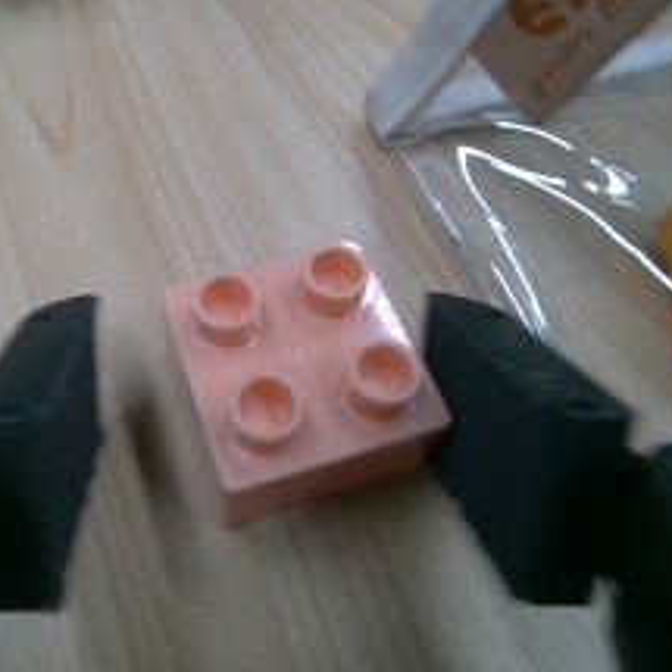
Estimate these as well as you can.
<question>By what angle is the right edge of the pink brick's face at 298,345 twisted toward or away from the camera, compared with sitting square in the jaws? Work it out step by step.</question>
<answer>Normal (right, down, forward): [0.19, -0.42, -0.89]
Line between the fingertips: [0.98, 0.00, 0.20]
Result: 0 degrees</answer>
